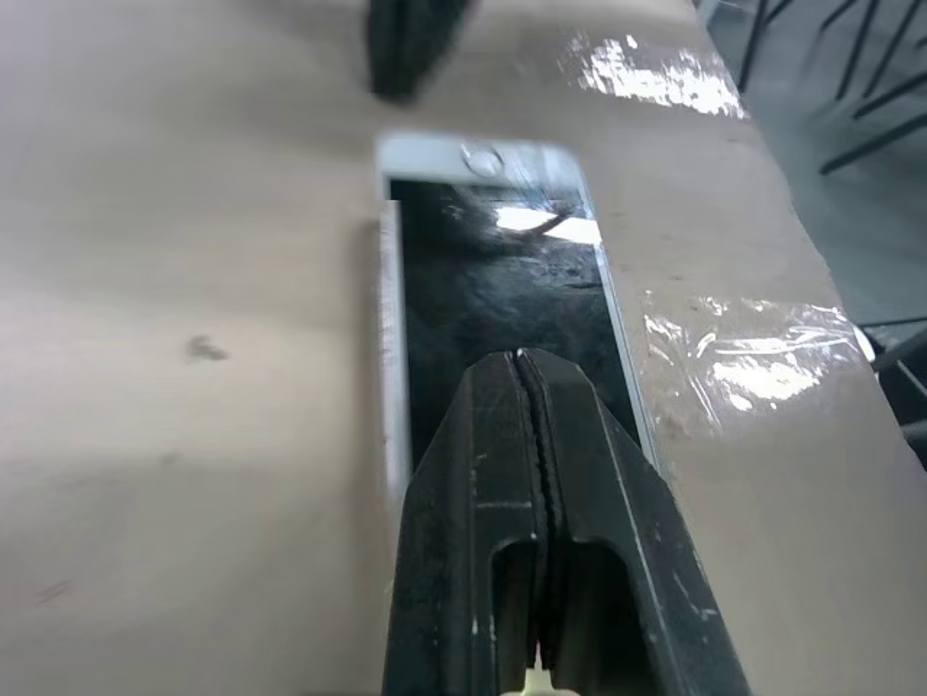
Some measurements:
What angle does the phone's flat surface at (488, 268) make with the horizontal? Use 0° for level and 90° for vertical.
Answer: 3 degrees
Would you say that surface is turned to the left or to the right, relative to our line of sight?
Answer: to the right
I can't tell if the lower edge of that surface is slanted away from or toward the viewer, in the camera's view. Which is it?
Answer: toward the viewer
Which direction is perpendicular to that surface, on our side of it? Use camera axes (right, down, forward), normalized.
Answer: x=0.21, y=-0.52, z=-0.83
